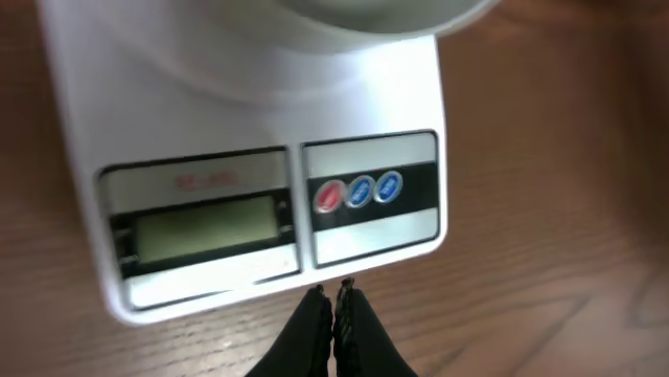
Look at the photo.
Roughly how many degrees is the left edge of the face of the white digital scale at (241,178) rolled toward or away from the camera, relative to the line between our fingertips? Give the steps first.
Normal (right, down, forward): x=0.36, y=0.13, z=-0.92
Line between the fingertips: x=1.00, y=0.01, z=-0.01
Result: 22° toward the camera
